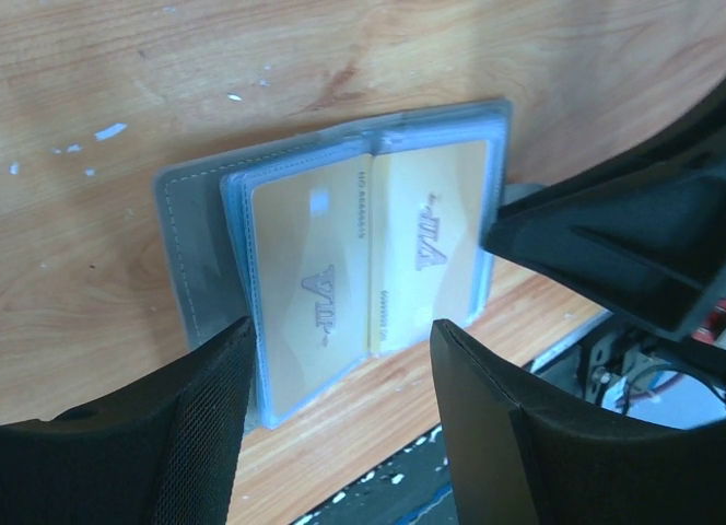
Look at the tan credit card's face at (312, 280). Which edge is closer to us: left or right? left
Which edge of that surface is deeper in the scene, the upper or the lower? lower
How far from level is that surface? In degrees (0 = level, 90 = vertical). 12 degrees
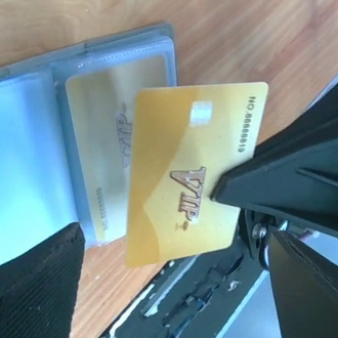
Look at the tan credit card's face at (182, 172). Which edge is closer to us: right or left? left
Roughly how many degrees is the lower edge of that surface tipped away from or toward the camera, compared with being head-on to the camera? 34 degrees away
